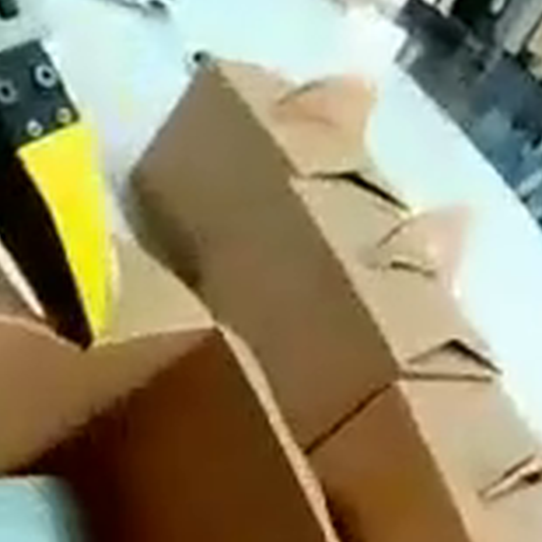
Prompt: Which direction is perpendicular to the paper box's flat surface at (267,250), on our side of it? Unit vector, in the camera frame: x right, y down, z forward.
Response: x=-0.70, y=-0.21, z=-0.69

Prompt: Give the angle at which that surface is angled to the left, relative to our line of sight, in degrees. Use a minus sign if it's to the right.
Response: 46

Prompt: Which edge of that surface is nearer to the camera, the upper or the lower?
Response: Lower

